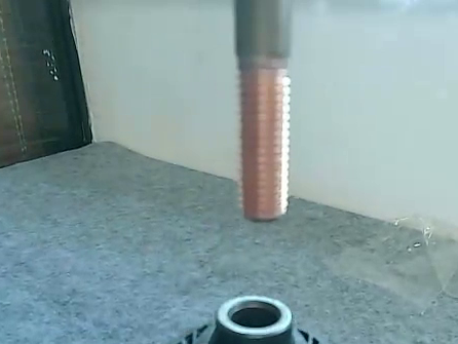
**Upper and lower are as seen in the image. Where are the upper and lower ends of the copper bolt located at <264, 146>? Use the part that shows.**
<262, 66> and <265, 220>

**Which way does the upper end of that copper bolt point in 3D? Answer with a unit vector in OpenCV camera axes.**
[-0.04, -0.98, -0.21]

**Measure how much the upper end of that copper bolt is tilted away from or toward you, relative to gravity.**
away by 8°

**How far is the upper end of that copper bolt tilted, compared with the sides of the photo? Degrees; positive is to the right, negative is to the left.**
-1

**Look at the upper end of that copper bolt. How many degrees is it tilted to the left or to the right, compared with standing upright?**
0°

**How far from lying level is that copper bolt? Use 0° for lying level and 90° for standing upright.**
82°

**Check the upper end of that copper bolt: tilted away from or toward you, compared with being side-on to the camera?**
toward

